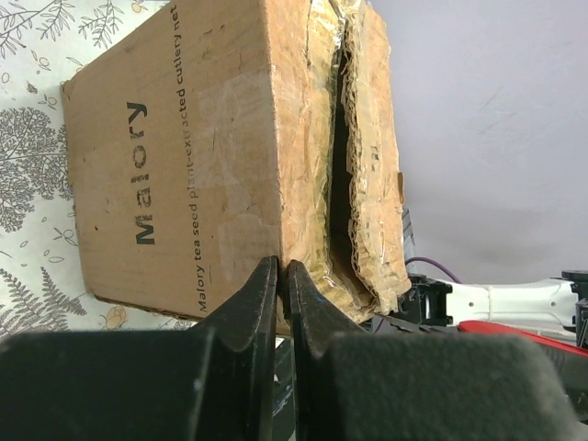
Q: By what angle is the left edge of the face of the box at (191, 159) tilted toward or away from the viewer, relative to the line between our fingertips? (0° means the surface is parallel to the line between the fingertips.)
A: 41° away from the viewer
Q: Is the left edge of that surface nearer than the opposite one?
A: nope
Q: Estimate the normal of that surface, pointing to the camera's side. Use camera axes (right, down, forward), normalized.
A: (-0.64, 0.12, -0.76)
